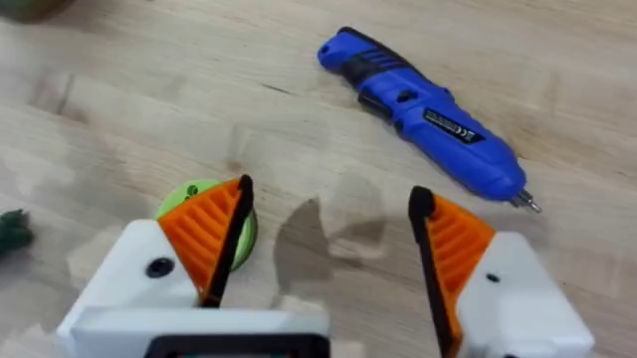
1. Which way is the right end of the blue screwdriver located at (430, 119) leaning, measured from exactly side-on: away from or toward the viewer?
Toward.
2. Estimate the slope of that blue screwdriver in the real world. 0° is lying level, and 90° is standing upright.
2°.
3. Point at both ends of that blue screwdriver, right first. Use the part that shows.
(539, 212) and (330, 35)
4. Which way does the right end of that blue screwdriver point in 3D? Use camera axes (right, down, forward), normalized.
(0.69, 0.68, -0.23)
